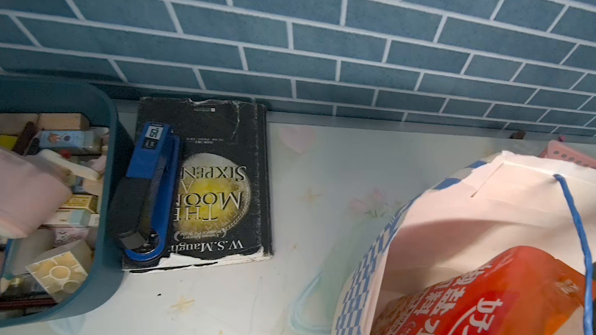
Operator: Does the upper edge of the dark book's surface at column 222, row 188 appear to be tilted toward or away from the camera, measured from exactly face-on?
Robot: Away from the camera
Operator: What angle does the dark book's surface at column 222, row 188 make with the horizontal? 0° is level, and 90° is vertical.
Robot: 0°
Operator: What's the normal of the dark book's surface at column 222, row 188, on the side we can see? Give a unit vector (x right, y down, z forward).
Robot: [-0.03, -0.50, -0.86]
